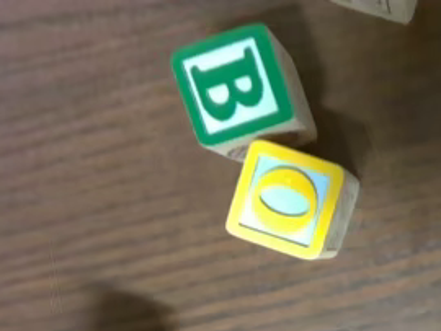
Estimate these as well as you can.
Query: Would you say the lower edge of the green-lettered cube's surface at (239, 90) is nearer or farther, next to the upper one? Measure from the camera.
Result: Nearer
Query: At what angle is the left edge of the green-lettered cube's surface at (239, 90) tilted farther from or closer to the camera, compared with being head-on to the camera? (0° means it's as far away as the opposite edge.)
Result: 21° farther
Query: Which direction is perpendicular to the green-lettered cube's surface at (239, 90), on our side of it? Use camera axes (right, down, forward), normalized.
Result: (-0.38, -0.14, -0.91)
